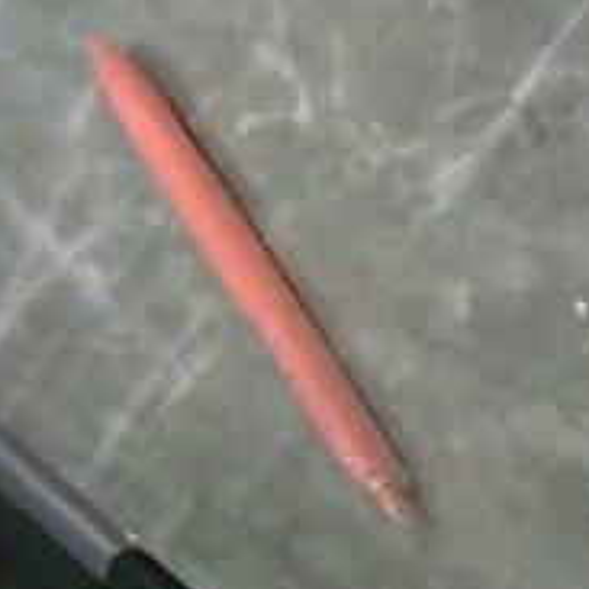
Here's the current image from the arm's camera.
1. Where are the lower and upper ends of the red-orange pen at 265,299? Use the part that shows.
408,520 and 95,39
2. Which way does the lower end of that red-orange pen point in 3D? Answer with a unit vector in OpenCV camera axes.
(0.35, 0.68, -0.64)
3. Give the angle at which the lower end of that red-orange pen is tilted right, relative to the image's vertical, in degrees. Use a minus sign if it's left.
33
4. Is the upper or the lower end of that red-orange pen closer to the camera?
The lower end.
